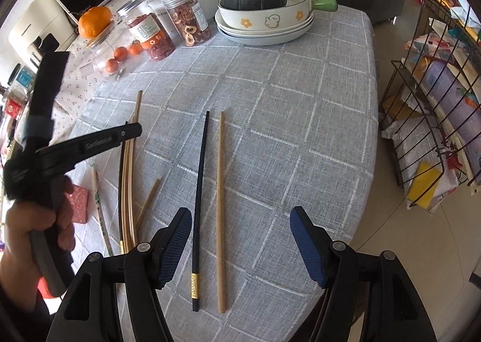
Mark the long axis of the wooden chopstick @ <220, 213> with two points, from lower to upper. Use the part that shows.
<222, 312> and <222, 111>
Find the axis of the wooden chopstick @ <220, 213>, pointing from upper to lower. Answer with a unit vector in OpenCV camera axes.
x=0.02, y=0.96, z=-0.27
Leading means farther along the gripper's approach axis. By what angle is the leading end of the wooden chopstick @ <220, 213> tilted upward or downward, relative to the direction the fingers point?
57° upward
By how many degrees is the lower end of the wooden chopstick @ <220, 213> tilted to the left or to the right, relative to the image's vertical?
0°
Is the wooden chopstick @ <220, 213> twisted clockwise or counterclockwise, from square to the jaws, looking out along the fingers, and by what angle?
1° counterclockwise
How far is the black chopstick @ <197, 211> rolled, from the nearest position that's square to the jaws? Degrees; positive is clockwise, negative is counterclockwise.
2
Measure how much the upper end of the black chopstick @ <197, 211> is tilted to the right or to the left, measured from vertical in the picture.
3° to the right
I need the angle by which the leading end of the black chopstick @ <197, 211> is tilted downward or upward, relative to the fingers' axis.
57° upward
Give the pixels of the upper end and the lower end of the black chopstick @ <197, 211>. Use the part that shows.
<208, 110> and <195, 311>
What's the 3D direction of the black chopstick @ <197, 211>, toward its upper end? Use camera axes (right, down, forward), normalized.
x=0.03, y=-0.96, z=0.27
